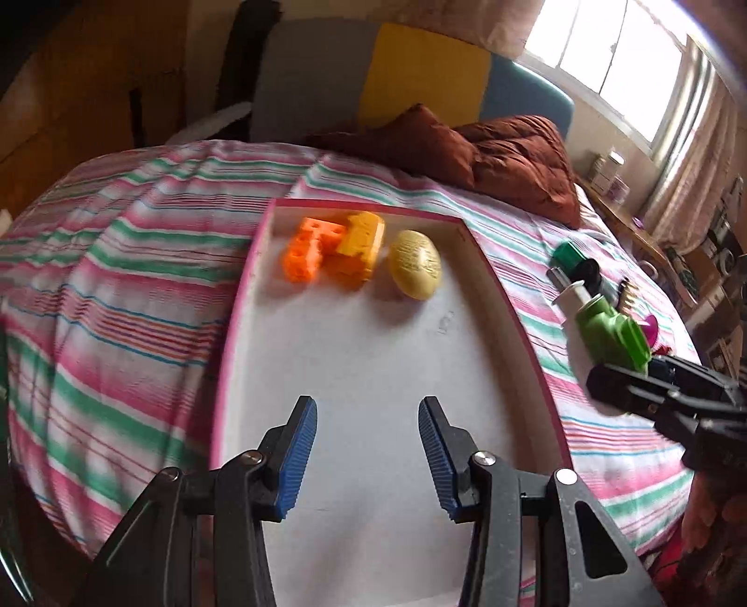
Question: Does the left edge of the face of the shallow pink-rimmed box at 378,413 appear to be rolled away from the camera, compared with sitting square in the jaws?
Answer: No

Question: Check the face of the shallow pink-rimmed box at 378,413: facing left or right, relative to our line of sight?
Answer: Right

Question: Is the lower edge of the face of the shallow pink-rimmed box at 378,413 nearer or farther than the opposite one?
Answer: Nearer

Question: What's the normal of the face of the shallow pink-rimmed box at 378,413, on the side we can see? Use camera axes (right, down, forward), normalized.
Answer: [0.19, -0.65, -0.73]

